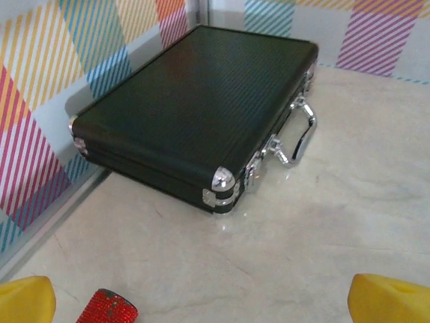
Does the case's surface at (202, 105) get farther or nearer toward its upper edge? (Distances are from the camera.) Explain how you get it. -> Normal (right, down, forward): (-0.02, -0.70, -0.71)
Result: Farther.
